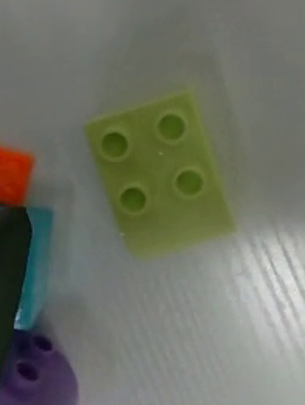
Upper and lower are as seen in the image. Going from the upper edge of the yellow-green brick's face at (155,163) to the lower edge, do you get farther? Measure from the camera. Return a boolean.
True
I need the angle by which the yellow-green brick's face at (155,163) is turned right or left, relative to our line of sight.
Left by 5 degrees
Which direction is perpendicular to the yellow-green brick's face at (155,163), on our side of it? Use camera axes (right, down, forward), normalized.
(-0.08, 0.27, -0.96)
